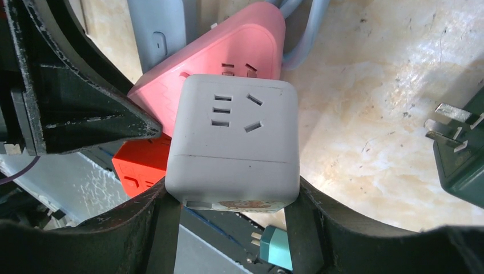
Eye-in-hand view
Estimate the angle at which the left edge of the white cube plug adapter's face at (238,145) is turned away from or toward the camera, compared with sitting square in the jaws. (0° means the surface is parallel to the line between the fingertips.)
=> 2° toward
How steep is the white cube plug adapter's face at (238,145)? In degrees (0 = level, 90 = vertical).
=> 59°
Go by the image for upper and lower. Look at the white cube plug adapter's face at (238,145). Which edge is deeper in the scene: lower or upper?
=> upper
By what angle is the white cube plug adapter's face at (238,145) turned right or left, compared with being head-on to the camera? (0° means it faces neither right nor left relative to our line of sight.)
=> 2° right
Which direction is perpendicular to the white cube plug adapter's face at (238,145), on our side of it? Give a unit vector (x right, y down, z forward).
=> x=0.05, y=-0.33, z=-0.94
